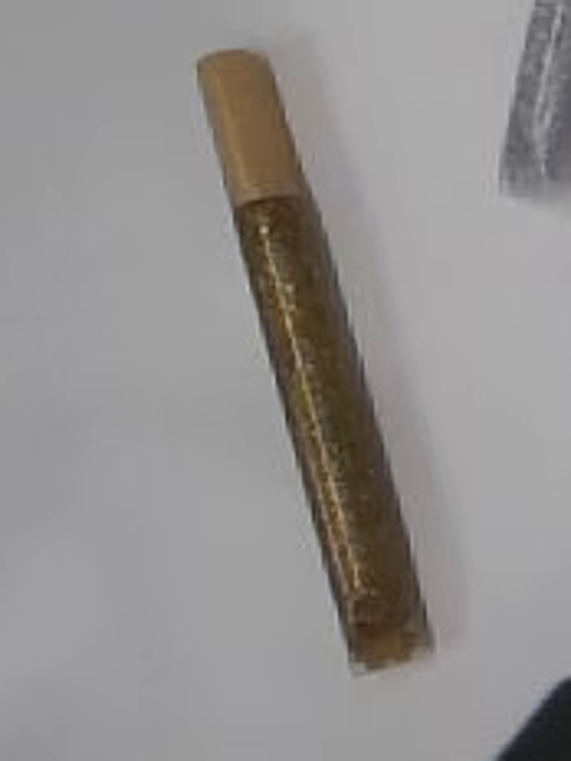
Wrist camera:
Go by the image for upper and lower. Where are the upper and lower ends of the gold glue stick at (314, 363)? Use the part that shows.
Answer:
(227, 51) and (395, 663)
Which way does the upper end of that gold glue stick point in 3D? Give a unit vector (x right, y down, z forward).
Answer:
[-0.24, -0.96, 0.16]
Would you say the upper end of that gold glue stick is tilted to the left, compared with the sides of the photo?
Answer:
yep
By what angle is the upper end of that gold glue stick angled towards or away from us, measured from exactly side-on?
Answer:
away from us by 10°
